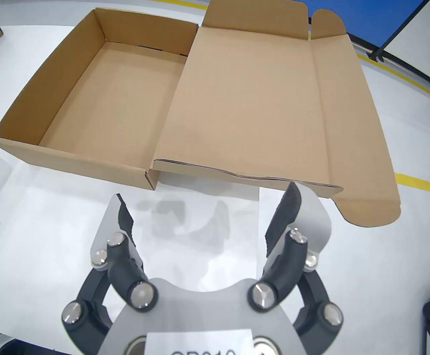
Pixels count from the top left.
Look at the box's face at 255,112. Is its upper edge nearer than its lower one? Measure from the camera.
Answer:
no
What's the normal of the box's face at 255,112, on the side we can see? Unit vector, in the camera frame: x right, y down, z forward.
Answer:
(0.04, -0.32, -0.95)
